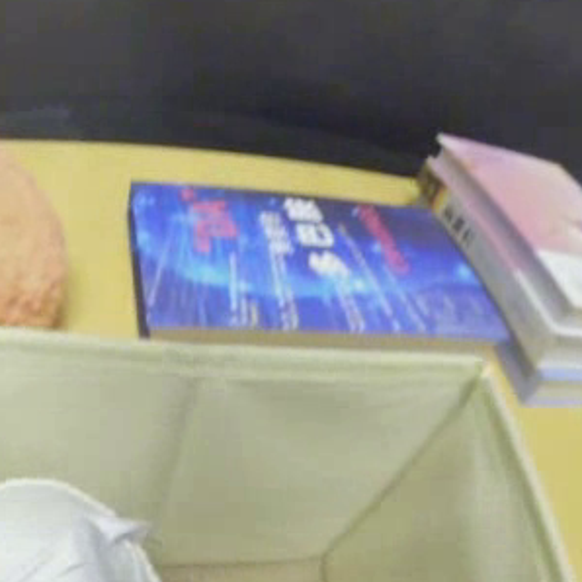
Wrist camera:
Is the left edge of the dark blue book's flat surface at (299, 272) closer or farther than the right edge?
closer

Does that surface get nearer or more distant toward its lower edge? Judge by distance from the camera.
nearer

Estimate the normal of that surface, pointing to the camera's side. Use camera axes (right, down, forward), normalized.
(0.30, -0.71, -0.64)

